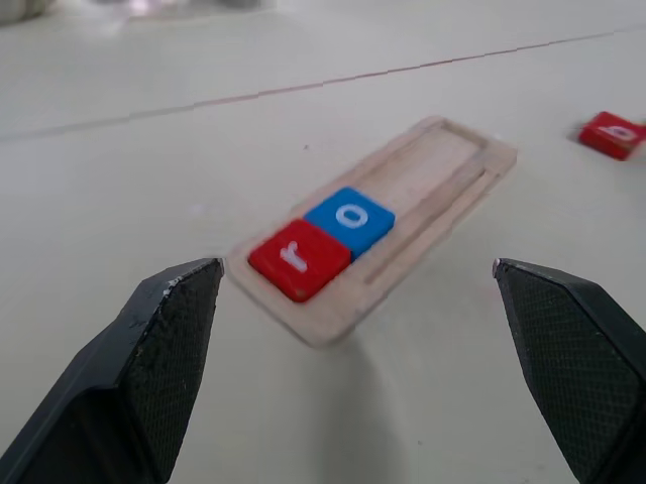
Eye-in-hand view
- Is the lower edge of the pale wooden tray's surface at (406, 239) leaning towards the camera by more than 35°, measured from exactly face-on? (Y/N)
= Y
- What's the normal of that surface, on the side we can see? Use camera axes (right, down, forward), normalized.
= (0.05, -0.67, -0.74)
